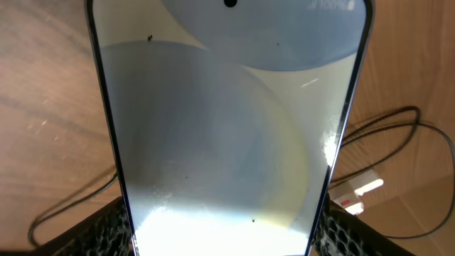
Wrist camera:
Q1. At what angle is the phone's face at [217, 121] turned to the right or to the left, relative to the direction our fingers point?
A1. 1° left.

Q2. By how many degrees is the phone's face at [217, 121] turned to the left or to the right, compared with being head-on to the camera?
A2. 4° left.

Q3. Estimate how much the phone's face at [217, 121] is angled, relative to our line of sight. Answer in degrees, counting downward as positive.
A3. 22

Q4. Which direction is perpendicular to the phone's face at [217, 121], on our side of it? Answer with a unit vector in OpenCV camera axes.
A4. x=-0.02, y=0.40, z=-0.92

